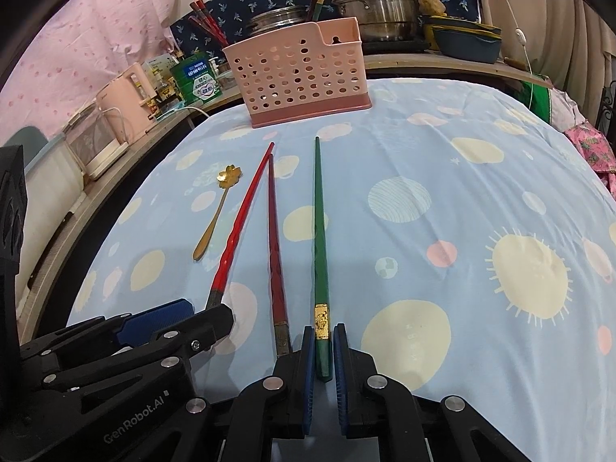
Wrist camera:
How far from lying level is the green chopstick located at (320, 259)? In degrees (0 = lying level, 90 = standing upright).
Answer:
1°
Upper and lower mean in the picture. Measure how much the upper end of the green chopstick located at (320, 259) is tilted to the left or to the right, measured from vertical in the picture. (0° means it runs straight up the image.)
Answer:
to the left by 2°
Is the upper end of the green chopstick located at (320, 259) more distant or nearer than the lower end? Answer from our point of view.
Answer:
more distant
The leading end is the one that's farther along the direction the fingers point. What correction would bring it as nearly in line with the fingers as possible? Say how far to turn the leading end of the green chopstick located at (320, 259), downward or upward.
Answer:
turn it downward by 40°
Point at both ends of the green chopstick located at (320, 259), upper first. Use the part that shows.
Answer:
(317, 137) and (324, 382)
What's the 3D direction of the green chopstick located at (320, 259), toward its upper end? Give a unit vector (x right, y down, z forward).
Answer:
x=0.01, y=-0.71, z=0.71
